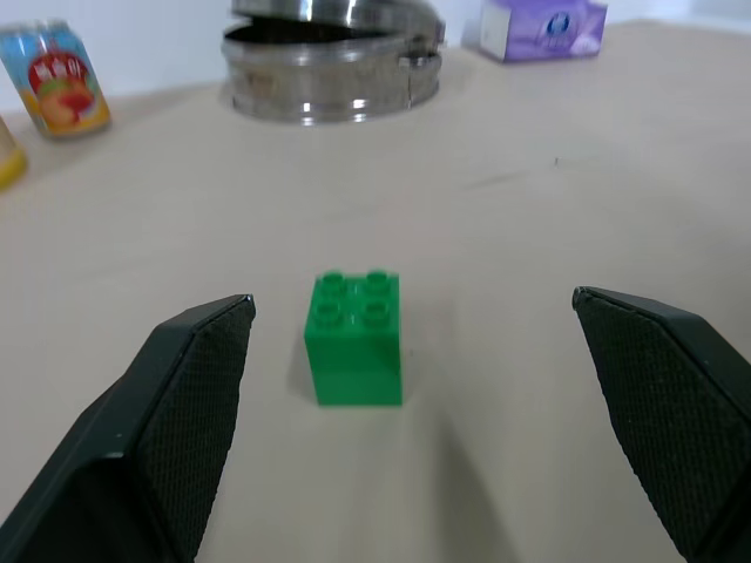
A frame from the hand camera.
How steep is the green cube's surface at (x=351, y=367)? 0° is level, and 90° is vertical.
87 degrees

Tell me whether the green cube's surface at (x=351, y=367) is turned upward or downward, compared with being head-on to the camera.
Downward

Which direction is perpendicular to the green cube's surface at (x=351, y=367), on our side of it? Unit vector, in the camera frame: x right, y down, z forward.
(-0.06, 0.56, -0.83)

